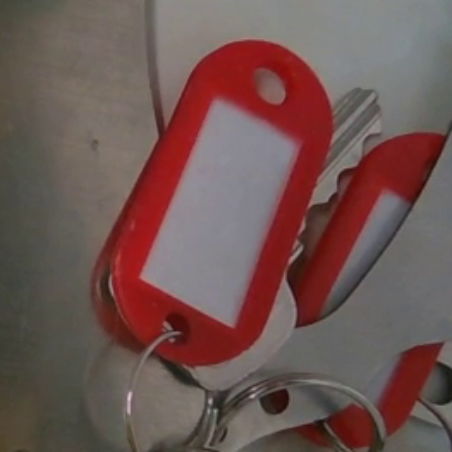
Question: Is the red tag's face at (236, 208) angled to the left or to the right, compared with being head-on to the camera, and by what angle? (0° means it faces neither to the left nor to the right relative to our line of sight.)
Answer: 27 degrees right.

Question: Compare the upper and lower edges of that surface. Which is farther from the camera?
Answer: Upper.

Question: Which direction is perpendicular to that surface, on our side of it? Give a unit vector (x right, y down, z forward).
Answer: (0.43, -0.18, -0.88)

